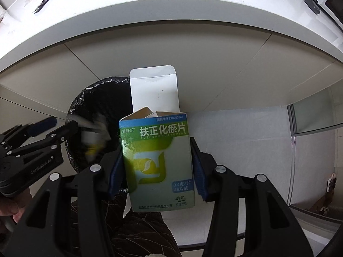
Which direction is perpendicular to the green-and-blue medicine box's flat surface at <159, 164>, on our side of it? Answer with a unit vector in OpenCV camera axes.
[0.07, -0.03, -1.00]
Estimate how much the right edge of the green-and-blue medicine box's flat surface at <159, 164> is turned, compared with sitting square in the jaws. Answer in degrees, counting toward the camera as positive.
1
